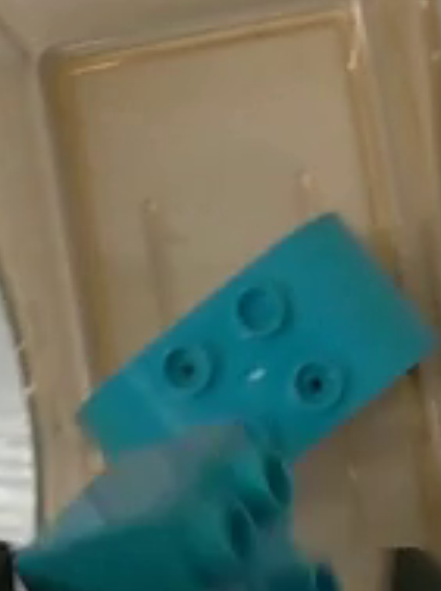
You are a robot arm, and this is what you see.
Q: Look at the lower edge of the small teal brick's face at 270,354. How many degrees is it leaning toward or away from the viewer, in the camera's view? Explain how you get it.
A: Normal (right, down, forward): [0.01, -0.14, -0.99]
Result: 5 degrees toward
